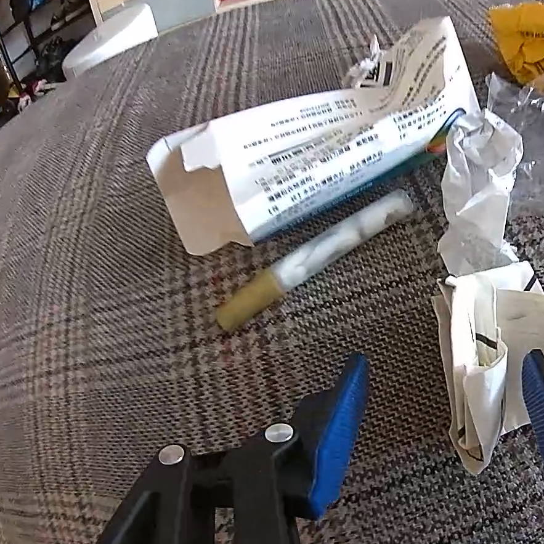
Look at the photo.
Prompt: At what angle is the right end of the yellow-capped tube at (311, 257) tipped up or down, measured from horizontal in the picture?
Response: 34° up

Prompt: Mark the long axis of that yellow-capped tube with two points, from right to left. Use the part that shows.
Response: (408, 196) and (217, 323)

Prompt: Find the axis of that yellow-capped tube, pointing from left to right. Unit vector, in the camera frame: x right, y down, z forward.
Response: (0.84, -0.55, 0.01)

